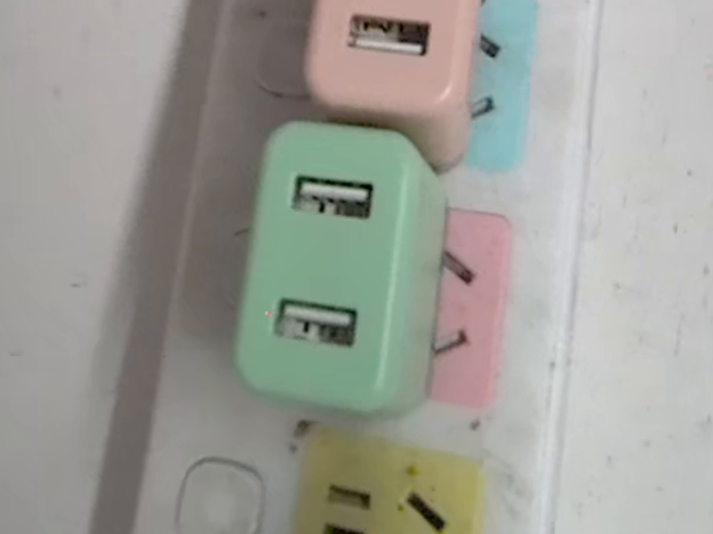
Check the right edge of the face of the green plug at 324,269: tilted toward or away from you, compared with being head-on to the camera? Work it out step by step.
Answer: Normal (right, down, forward): [-0.16, -0.08, -0.98]
Result: toward
